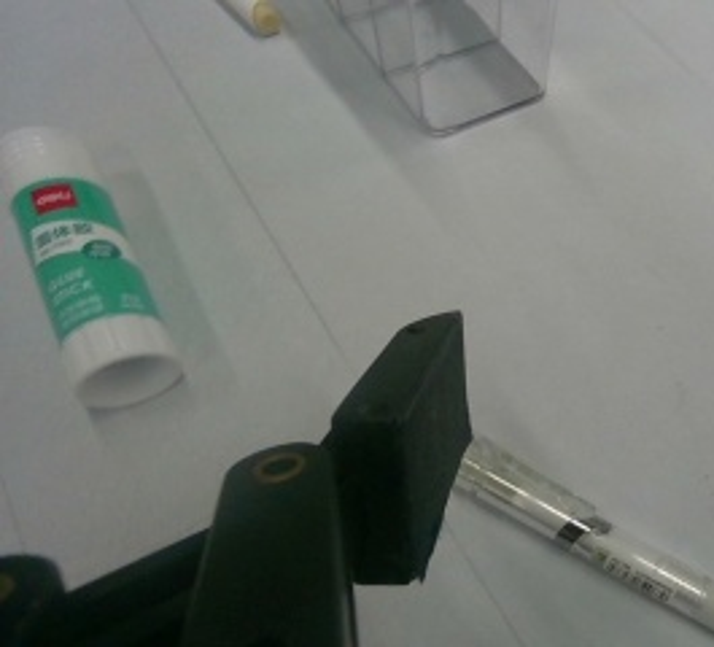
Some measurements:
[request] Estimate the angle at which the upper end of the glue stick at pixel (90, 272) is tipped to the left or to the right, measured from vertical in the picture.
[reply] to the left by 19 degrees
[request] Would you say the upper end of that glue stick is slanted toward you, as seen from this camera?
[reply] no
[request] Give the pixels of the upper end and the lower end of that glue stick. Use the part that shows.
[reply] (38, 127) and (135, 402)
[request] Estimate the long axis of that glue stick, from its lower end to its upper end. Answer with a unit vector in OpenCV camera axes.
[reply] x=-0.39, y=-0.79, z=0.48
